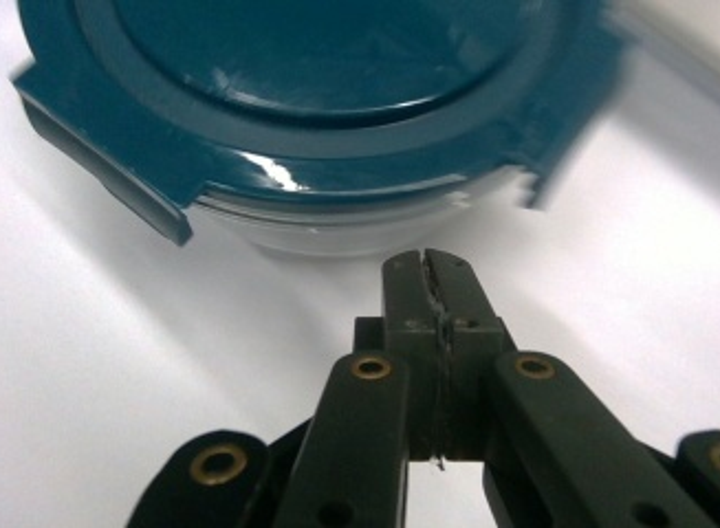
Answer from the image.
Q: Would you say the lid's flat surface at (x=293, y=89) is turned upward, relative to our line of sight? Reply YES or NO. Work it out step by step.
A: Normal (right, down, forward): [0.01, -0.32, -0.95]
Result: YES
